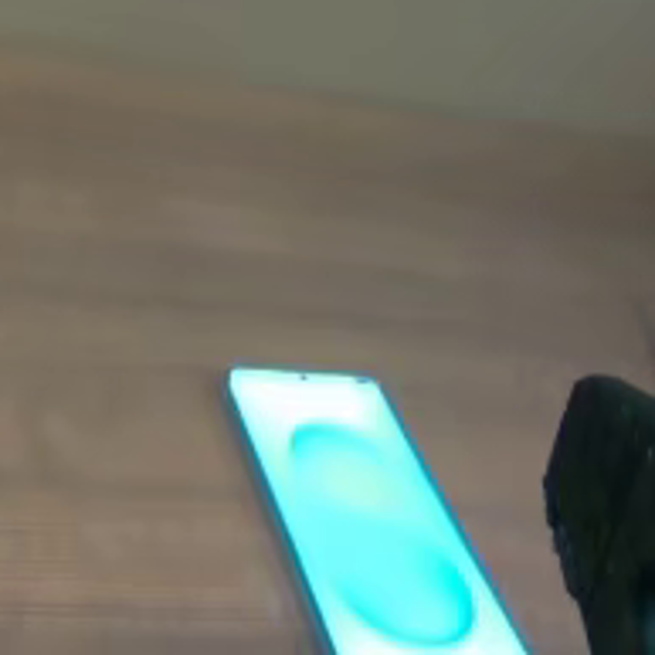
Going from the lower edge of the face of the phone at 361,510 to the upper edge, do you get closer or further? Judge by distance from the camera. further
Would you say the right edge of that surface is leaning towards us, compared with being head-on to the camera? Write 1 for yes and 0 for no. 0
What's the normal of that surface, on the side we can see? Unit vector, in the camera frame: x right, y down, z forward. [0.33, -0.76, -0.56]
